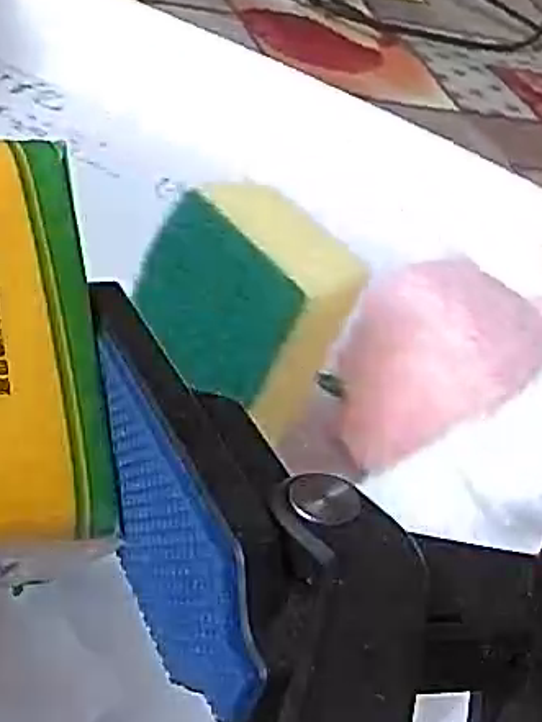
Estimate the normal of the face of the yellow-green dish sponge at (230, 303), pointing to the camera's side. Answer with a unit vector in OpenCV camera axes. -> [-0.52, 0.15, -0.84]
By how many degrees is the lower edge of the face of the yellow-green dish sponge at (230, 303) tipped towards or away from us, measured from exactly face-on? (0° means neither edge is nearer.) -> away by 7 deg
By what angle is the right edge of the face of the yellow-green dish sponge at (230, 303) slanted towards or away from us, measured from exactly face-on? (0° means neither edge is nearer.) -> towards by 34 deg
